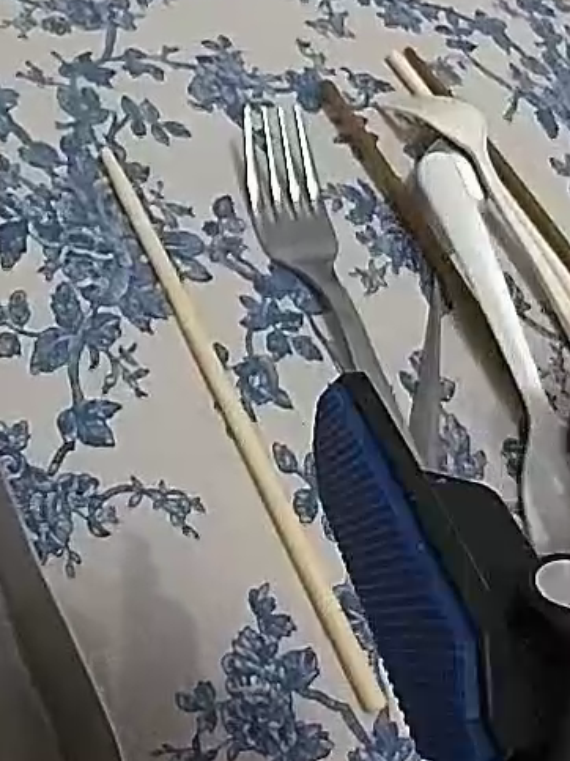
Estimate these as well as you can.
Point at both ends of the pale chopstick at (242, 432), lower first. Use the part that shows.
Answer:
(377, 714) and (103, 147)
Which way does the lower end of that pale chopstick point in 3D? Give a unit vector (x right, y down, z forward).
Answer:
[0.44, 0.83, -0.34]
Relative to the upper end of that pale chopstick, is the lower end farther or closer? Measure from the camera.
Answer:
Closer
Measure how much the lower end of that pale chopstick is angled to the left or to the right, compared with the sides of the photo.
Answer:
Right by 26 degrees
